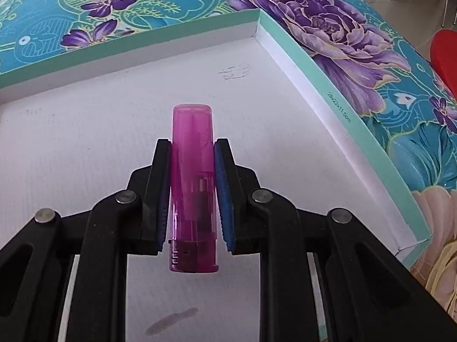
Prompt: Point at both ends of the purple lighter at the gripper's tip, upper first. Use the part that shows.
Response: column 191, row 104 and column 193, row 273

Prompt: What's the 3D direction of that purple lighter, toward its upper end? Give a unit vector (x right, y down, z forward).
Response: (-0.06, -0.97, 0.23)

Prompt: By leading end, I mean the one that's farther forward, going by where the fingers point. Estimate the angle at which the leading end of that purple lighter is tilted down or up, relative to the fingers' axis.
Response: 42 degrees up

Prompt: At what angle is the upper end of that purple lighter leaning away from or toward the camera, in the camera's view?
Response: 10 degrees away from the camera

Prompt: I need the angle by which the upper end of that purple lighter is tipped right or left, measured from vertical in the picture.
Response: 1 degree left

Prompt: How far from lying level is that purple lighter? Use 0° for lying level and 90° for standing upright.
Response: 8 degrees

